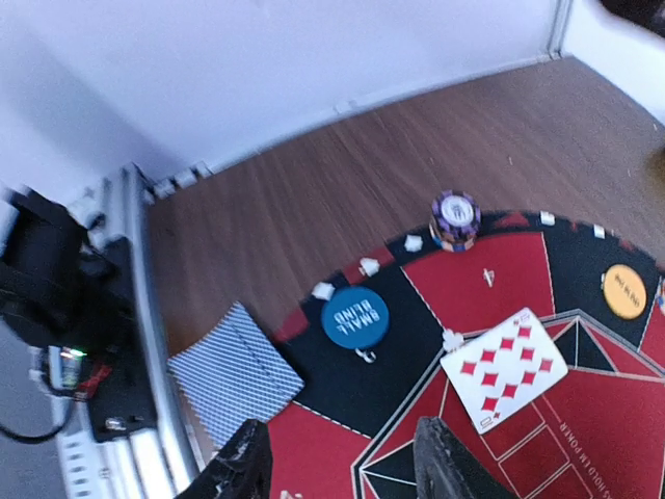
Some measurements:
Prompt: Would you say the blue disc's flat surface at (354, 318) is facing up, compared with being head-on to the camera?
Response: yes

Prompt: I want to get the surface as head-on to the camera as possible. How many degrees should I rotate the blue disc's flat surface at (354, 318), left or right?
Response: turn it 3 degrees right

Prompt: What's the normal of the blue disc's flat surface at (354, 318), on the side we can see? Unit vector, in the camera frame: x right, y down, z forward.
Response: (-0.11, -0.53, -0.84)

